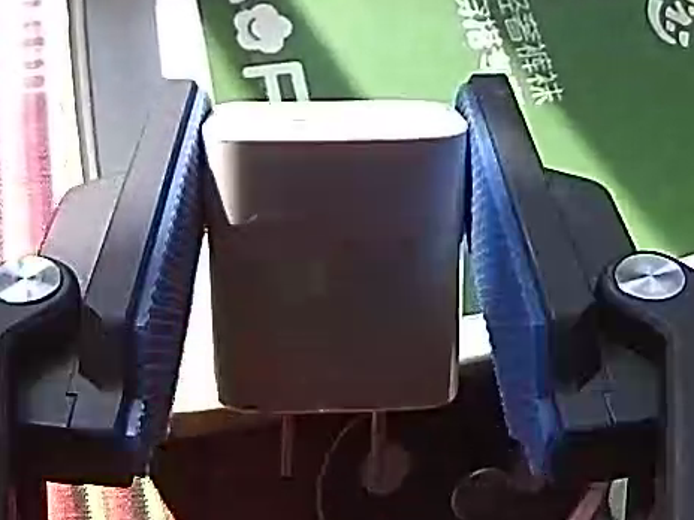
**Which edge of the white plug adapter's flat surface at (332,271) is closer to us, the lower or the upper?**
Upper

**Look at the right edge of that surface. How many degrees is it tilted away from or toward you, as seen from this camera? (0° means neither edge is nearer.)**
1 degree away

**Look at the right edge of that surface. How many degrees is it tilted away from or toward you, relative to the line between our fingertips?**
1 degree toward

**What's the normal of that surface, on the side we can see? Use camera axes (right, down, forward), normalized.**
[0.03, 0.40, -0.92]

